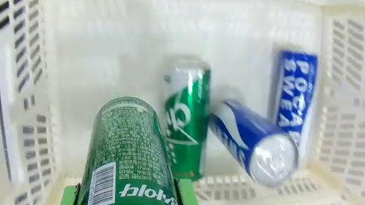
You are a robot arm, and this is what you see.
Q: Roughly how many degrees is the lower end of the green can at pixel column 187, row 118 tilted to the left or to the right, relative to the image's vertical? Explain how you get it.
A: Ends: lower column 185, row 179; upper column 187, row 56
Result: 1° to the left
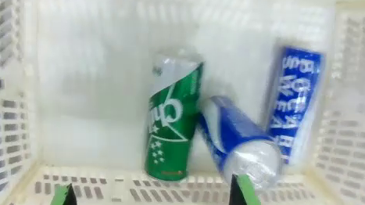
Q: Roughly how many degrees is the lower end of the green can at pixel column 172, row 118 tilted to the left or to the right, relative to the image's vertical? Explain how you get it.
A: Ends: lower column 161, row 180; upper column 181, row 57
Result: 9° to the left
